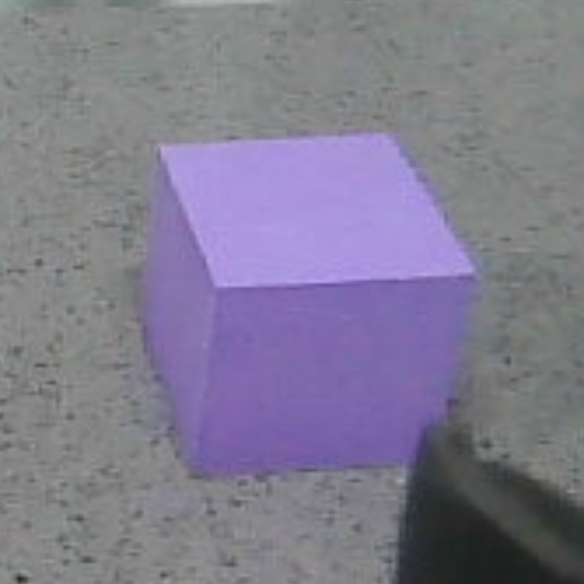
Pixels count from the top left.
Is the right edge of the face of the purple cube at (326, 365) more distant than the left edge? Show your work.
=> Normal (right, down, forward): [0.27, 0.61, -0.75]
Result: Yes.
